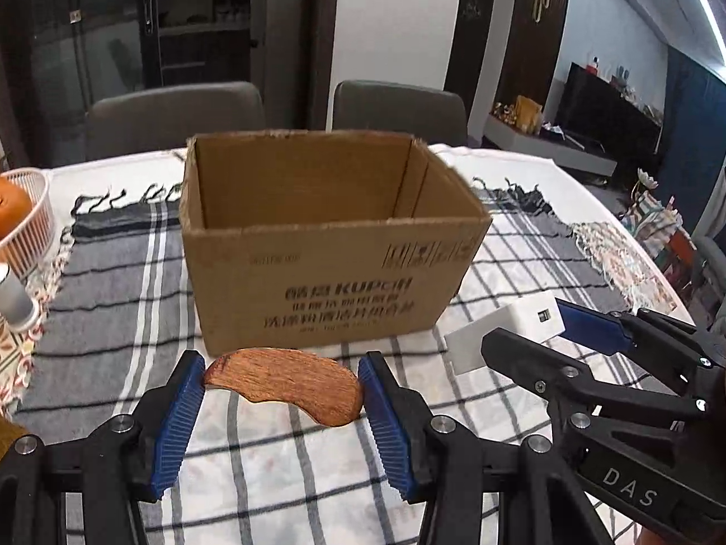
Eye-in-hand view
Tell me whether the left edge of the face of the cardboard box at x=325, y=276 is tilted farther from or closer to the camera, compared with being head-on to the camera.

Closer to the camera

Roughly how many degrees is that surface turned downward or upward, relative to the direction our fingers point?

32° downward

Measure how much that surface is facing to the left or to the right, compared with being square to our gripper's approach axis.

9° to the right

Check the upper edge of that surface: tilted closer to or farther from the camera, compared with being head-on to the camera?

Closer to the camera

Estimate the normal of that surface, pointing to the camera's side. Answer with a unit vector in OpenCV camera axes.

x=0.29, y=0.73, z=-0.62

